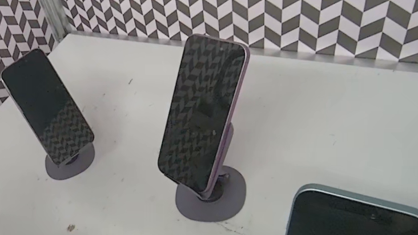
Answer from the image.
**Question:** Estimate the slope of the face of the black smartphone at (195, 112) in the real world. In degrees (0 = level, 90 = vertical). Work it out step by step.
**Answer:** Normal (right, down, forward): x=-0.57, y=0.09, z=-0.82
Up: x=-0.11, y=-0.73, z=-0.68
Result: 57 deg.

